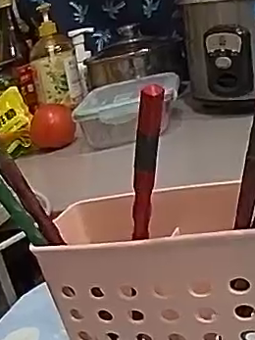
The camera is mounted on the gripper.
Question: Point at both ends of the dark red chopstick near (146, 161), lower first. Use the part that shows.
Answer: (140, 240) and (154, 83)

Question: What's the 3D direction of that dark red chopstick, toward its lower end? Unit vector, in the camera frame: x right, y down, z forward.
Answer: [-0.02, 0.74, 0.68]

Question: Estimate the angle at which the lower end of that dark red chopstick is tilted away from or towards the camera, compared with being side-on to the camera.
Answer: Away by 43°.

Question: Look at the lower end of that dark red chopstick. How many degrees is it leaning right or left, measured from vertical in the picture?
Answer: Left by 5°.

